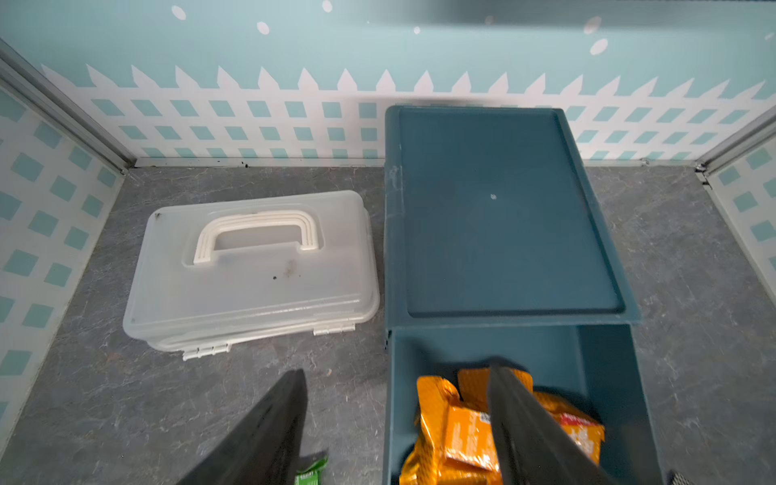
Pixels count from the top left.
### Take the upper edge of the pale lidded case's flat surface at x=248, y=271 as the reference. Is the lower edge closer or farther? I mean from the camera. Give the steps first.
Normal (right, down, forward): [0.06, -0.43, -0.90]
Result: closer

